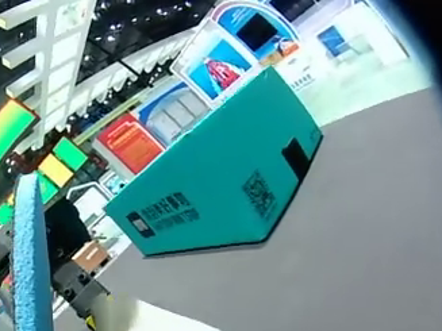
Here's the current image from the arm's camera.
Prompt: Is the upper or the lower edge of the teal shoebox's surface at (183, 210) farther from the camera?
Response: The lower edge.

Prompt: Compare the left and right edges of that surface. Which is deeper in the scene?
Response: The left edge.

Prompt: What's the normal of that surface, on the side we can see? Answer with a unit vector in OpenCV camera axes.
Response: x=-0.51, y=0.53, z=-0.68

